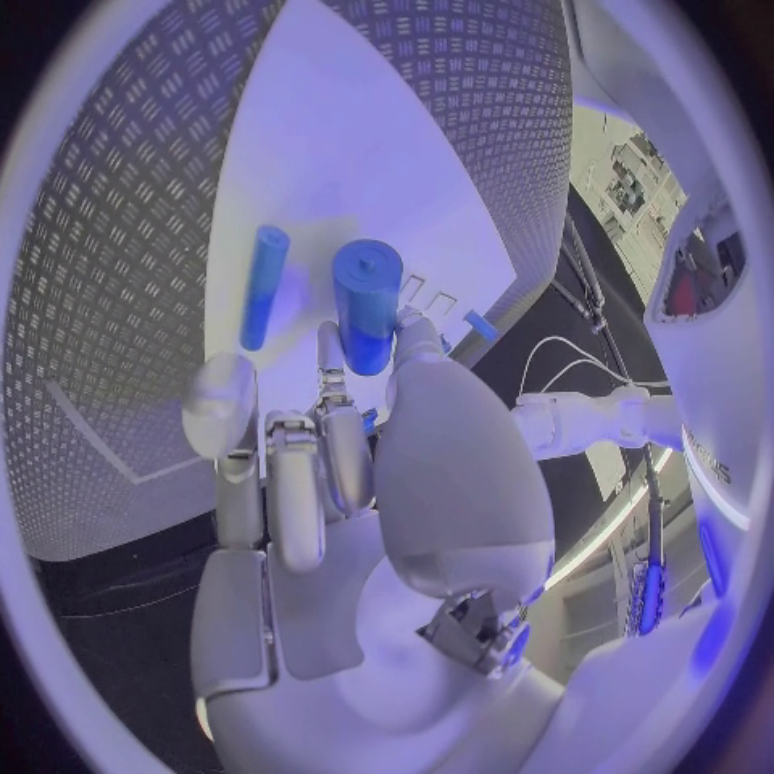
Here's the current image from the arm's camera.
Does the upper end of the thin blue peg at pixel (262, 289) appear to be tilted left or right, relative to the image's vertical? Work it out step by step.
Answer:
Ends: upper (278, 228); lower (250, 351)
Result: Right.
